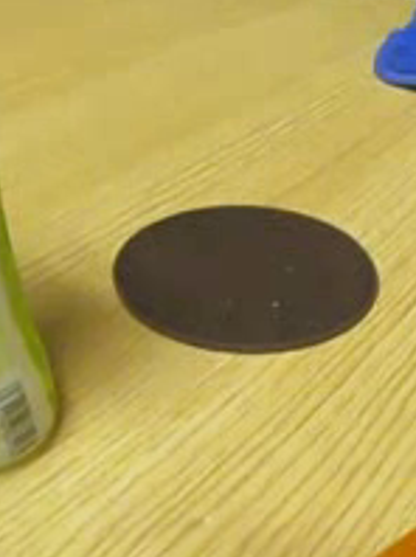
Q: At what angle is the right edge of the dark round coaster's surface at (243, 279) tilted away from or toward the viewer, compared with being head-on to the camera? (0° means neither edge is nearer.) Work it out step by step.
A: Normal (right, down, forward): x=-0.04, y=-0.81, z=-0.59
Result: Toward by 2°
